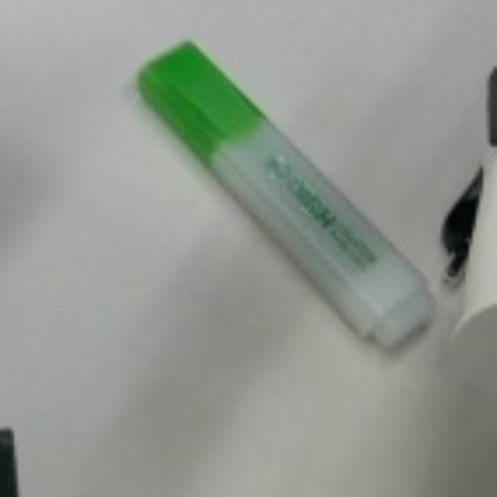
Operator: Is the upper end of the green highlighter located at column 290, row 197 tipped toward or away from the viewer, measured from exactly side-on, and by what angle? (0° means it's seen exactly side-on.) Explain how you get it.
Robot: Ends: upper column 154, row 56; lower column 417, row 330
Axis, lower to upper (right, down, forward): (-0.64, -0.68, 0.36)
Result: 23 degrees away
